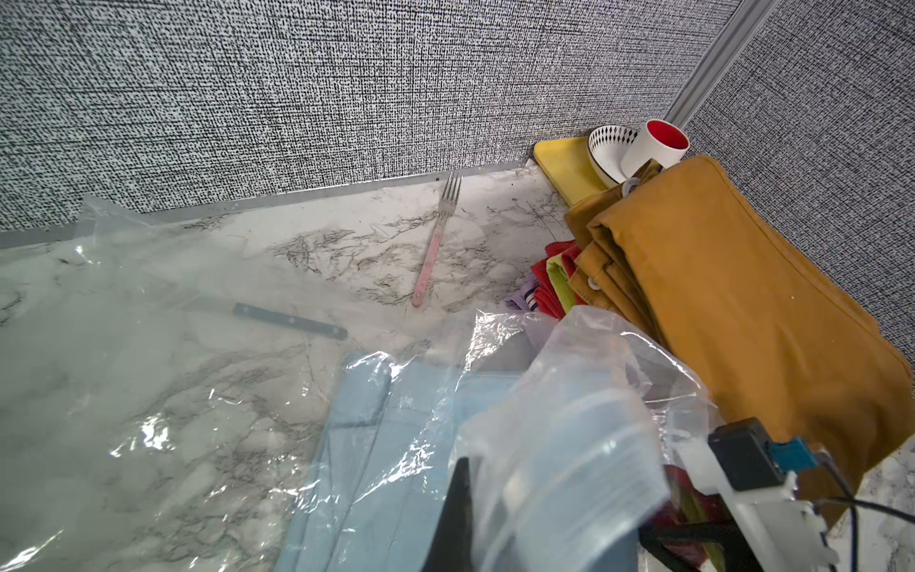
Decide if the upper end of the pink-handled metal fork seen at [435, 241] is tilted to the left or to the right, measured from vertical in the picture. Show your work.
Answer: Ends: upper [456, 173]; lower [415, 306]
Result: To the right
